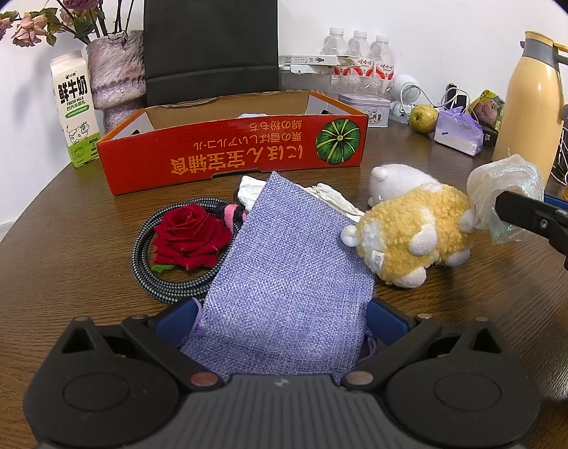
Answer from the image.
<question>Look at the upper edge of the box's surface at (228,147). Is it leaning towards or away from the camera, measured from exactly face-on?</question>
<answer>Towards.</answer>
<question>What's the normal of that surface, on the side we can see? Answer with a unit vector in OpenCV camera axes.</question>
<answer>(0.23, 0.61, -0.76)</answer>
